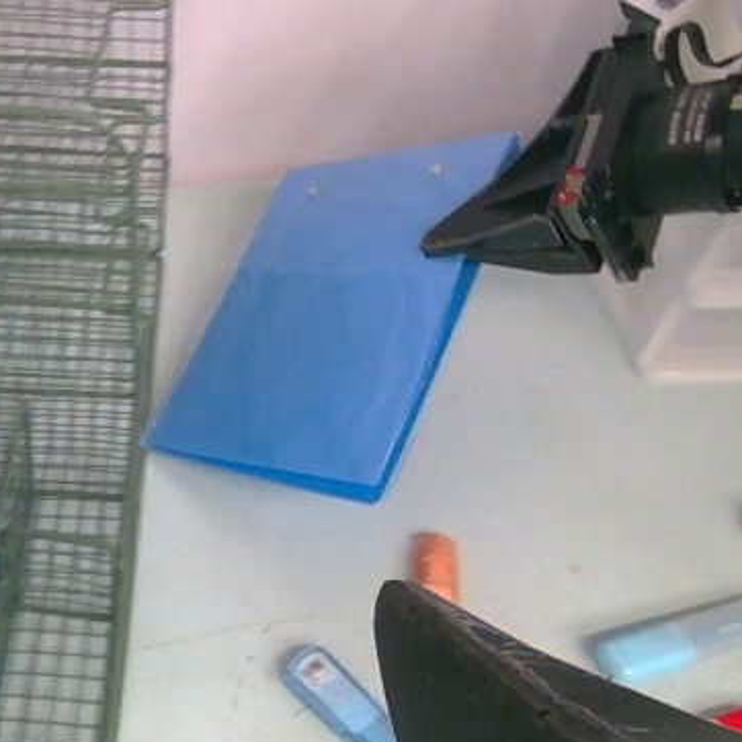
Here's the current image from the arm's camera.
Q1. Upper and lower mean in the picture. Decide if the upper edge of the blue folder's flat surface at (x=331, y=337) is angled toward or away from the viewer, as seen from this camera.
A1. Away

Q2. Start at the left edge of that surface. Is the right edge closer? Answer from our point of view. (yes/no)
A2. Yes

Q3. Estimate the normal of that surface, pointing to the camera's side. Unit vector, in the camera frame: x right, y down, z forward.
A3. [-0.39, -0.61, -0.69]

